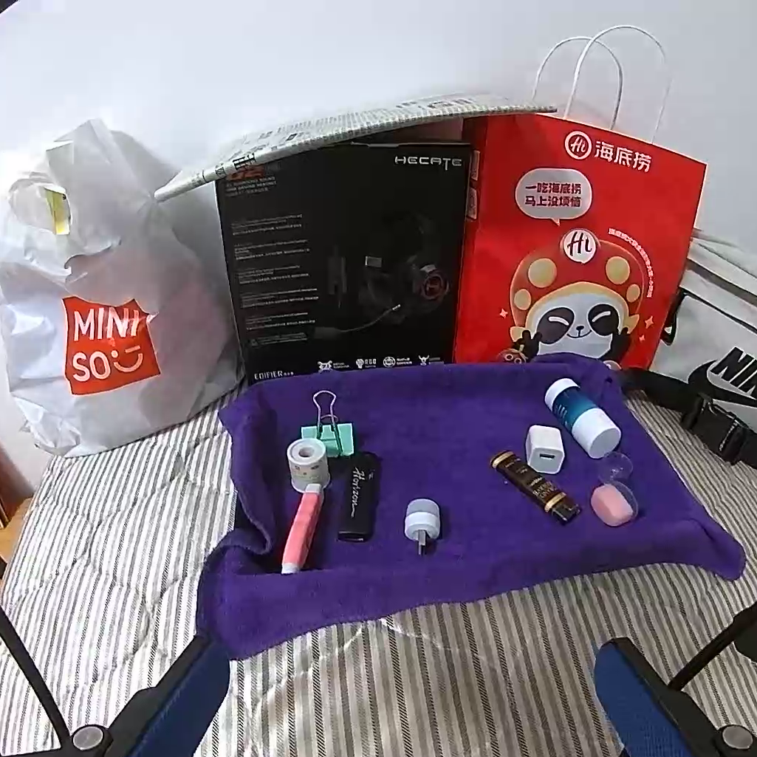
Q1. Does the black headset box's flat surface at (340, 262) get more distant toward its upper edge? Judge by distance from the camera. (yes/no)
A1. No.

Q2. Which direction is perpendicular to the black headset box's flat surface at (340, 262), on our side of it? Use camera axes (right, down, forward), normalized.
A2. x=0.11, y=0.53, z=-0.84

